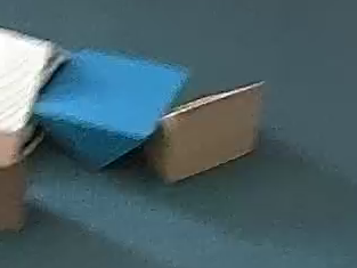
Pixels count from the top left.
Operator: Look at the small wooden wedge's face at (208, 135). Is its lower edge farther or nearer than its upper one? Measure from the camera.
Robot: Farther
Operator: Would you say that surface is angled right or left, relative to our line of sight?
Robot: Right
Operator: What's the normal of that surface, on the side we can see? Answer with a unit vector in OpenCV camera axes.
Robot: [0.54, 0.53, -0.66]
